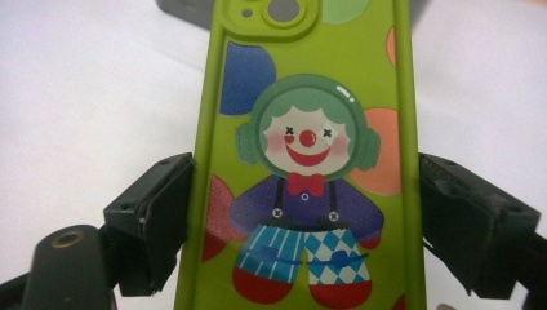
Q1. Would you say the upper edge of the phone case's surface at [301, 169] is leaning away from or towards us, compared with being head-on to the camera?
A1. away

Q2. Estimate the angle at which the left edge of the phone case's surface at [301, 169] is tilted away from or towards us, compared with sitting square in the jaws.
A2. 5 degrees away

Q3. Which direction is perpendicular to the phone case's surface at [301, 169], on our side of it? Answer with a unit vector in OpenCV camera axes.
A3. (-0.08, -0.24, -0.97)

